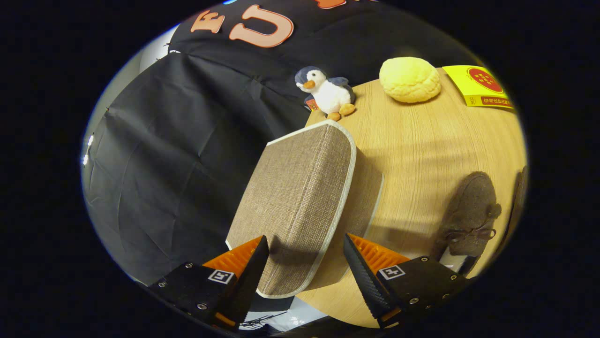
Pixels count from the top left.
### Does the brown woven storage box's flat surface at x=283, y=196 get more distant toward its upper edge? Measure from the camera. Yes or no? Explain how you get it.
Normal (right, down, forward): [-0.75, -0.41, -0.53]
Result: yes

